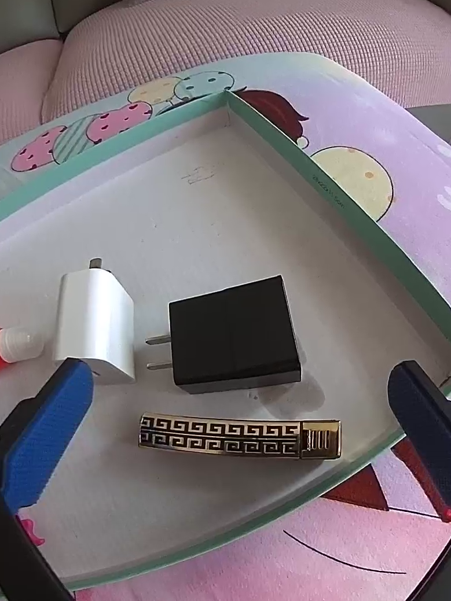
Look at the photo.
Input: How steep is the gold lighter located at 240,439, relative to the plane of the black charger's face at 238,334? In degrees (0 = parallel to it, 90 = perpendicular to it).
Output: 4 degrees.
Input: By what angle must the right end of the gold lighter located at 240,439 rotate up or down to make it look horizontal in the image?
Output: Turn it 3 degrees up.
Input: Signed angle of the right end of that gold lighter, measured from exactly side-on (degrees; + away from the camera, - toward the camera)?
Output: -7
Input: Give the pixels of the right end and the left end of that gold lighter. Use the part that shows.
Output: 342,440 and 139,428
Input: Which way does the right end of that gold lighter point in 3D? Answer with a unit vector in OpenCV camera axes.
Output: x=0.99, y=0.02, z=-0.16
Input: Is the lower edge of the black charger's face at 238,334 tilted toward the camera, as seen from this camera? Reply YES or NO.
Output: YES
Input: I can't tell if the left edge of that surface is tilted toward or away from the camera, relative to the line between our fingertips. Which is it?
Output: Away.
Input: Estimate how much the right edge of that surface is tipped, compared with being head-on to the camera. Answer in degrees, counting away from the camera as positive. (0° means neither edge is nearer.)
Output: -11
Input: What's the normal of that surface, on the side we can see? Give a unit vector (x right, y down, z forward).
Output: x=-0.21, y=-0.36, z=-0.91
